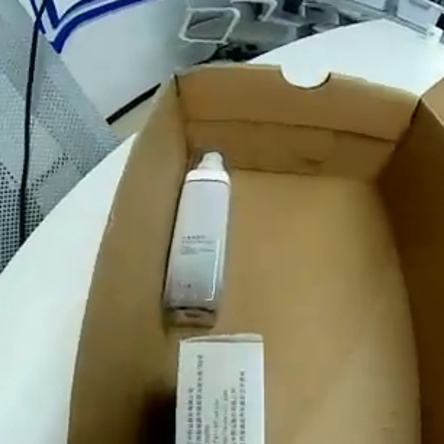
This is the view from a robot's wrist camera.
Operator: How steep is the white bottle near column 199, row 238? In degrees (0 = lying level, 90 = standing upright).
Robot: 3 deg.
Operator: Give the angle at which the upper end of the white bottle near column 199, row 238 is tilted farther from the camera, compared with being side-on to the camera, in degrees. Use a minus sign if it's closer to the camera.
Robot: 35
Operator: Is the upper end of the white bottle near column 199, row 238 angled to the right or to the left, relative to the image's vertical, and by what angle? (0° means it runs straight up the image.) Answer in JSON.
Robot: {"direction": "right", "degrees": 8}
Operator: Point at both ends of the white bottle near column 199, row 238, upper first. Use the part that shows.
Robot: column 212, row 152 and column 188, row 325
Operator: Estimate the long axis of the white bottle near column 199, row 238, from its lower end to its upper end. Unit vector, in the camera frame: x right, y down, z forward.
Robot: x=0.08, y=-0.81, z=0.59
